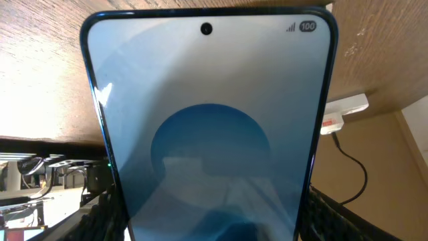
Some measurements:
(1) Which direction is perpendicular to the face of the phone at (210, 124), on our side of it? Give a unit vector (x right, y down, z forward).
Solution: (-0.02, 0.37, -0.93)
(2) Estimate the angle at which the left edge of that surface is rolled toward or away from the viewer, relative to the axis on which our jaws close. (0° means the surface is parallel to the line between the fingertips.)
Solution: Away by 1 degree.
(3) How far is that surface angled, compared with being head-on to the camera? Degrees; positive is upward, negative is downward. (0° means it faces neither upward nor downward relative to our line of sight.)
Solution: -23
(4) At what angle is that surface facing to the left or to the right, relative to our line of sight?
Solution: Left by 2 degrees.
